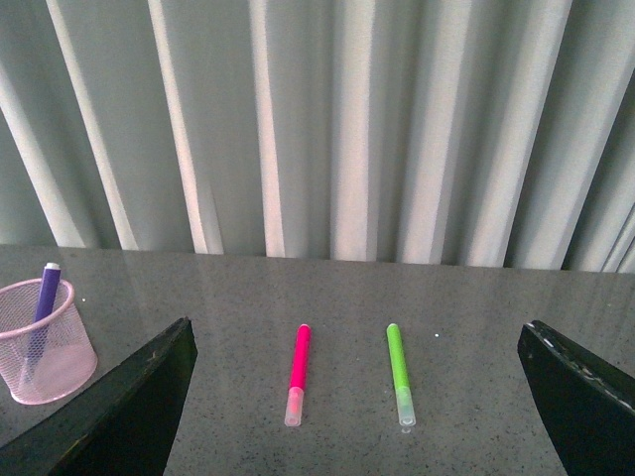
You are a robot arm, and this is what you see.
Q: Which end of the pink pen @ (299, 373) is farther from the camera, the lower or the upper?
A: the upper end
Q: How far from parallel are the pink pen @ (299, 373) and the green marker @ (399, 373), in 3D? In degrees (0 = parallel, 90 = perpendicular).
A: 1°
